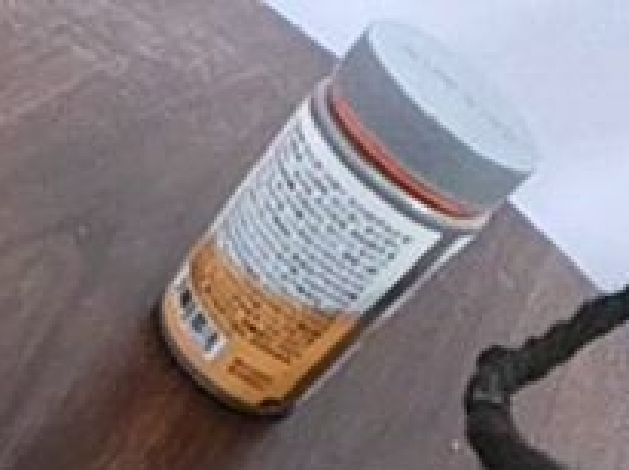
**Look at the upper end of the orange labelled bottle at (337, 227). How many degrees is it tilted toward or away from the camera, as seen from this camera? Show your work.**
Ends: upper (478, 71); lower (199, 383)
Axis, lower to upper (right, down, forward): [0.58, -0.67, -0.47]
Result: 28 degrees toward

